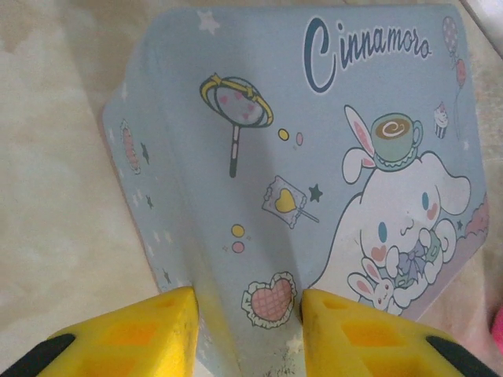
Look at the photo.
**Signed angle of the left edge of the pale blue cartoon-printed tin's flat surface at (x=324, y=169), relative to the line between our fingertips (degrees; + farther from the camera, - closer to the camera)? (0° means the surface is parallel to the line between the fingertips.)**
-34

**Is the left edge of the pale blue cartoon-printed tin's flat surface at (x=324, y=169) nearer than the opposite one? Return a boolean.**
true

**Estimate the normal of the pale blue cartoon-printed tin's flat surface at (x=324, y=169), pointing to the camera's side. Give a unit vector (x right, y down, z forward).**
(0.57, 0.00, -0.82)

